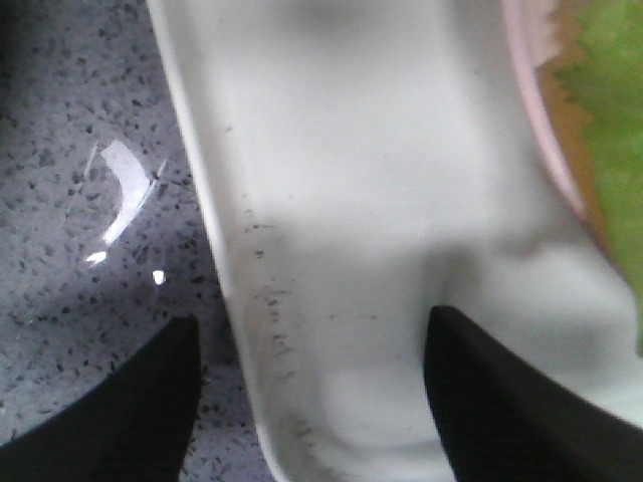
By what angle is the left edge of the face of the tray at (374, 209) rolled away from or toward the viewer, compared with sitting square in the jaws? Away by 4 degrees.
